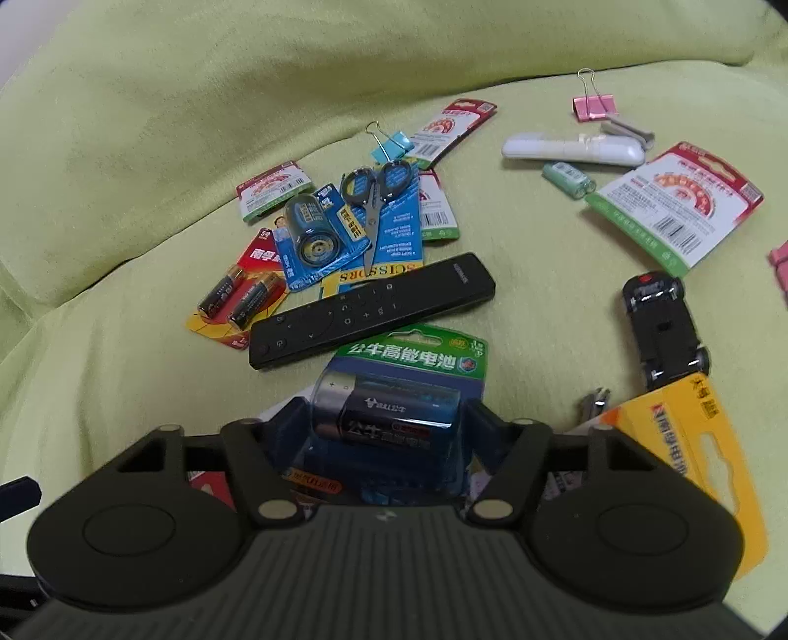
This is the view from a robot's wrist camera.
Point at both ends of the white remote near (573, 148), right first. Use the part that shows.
(644, 155) and (501, 147)
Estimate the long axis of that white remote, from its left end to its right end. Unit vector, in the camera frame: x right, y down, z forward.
[0.75, 0.22, -0.62]
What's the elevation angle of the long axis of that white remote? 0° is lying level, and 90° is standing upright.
5 deg
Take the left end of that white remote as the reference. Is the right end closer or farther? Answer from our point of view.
closer
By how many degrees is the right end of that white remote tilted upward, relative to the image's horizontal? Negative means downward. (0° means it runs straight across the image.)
-3
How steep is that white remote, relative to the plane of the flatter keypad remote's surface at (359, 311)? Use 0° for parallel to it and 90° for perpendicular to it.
11 deg
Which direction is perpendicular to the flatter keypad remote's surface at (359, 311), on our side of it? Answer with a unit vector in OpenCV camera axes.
[-0.20, -0.61, -0.77]
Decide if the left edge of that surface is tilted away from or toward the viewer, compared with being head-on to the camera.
away from the viewer
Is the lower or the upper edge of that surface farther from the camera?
the upper edge
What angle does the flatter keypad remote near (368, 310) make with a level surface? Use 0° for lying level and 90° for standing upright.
7 deg
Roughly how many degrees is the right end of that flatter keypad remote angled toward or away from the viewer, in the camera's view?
toward the viewer by 4 deg
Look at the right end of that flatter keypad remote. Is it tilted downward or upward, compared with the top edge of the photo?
upward
